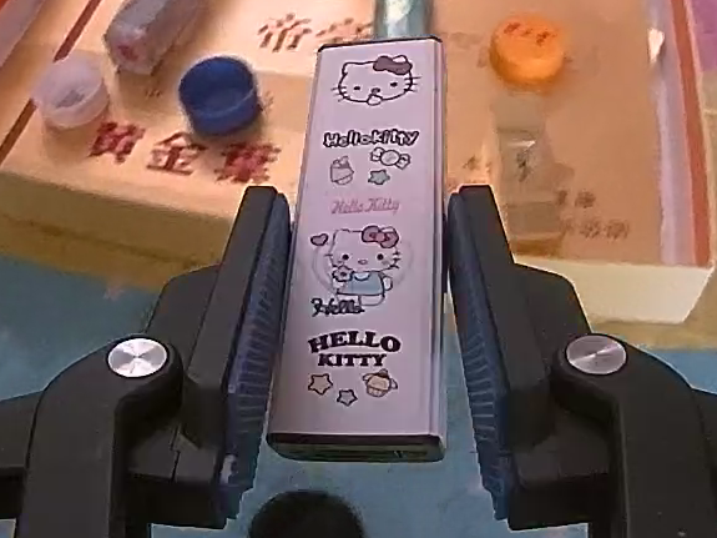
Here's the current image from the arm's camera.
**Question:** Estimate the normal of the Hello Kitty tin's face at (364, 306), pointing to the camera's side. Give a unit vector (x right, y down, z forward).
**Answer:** x=-0.12, y=-0.43, z=-0.89

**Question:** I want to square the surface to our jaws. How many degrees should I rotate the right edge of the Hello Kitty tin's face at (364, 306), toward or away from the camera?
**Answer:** turn it 6° away from the camera

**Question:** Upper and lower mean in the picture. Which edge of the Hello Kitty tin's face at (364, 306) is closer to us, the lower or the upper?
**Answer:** the lower edge

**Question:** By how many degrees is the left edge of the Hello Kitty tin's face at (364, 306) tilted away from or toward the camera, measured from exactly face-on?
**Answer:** 7° away from the camera

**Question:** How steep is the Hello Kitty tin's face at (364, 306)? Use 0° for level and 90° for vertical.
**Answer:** 6°

